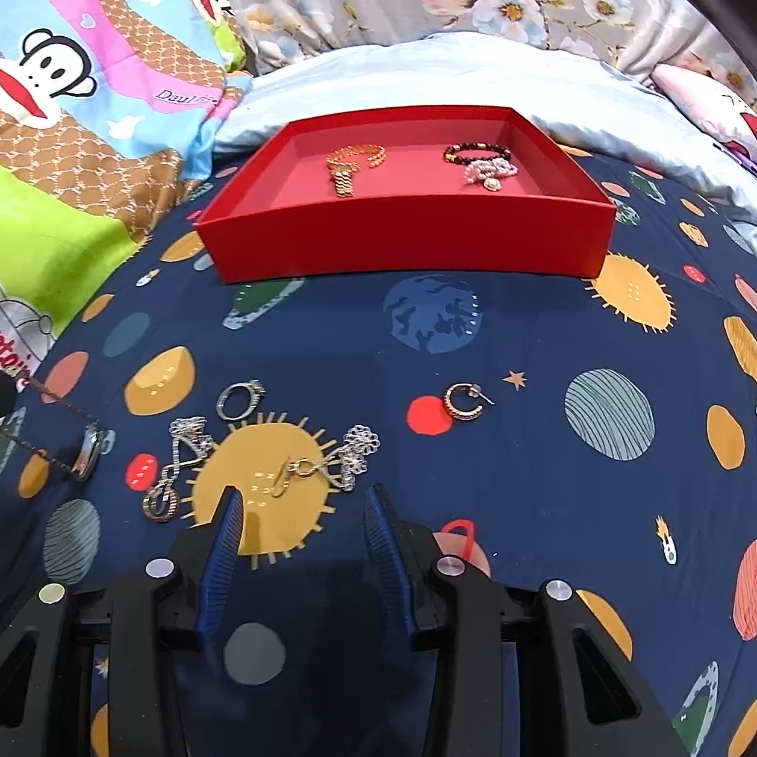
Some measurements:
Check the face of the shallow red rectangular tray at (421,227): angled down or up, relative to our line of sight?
Down.

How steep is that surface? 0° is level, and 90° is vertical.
90 deg.

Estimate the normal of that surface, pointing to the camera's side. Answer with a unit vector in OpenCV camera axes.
[-0.10, 0.81, -0.58]

